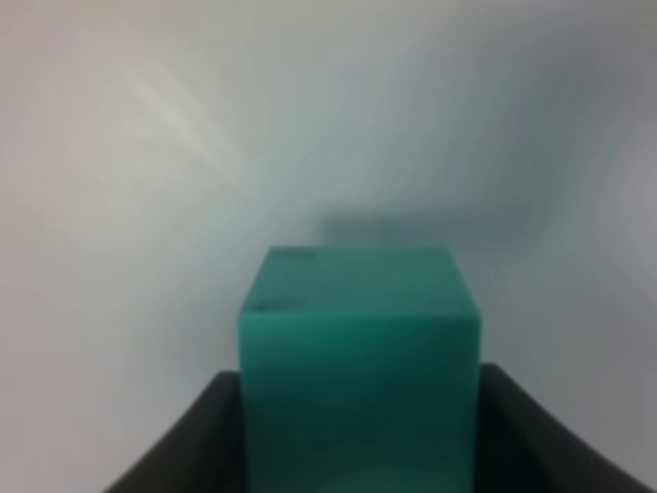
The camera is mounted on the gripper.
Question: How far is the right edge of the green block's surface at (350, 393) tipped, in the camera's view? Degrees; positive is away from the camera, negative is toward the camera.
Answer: 3

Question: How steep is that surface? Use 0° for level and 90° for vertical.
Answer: 3°

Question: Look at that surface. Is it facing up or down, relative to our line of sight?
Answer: down

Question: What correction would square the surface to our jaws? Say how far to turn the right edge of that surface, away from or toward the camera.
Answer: turn it away from the camera by 1°

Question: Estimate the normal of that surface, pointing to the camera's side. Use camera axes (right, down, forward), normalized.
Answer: x=0.01, y=0.22, z=-0.98

